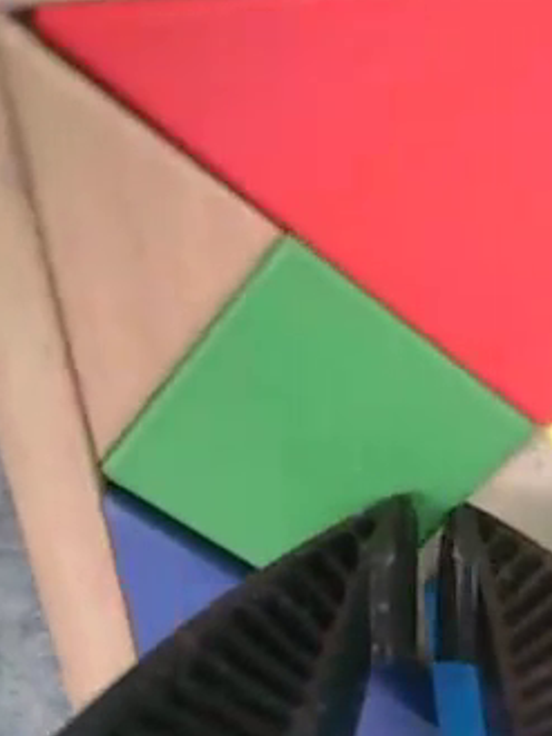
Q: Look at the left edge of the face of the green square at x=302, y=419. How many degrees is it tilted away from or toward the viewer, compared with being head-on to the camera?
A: away from the viewer by 5 deg
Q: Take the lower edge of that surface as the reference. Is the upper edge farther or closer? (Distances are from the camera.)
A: closer
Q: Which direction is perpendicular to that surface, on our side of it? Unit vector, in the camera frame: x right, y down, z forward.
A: (-0.10, 0.41, -0.91)
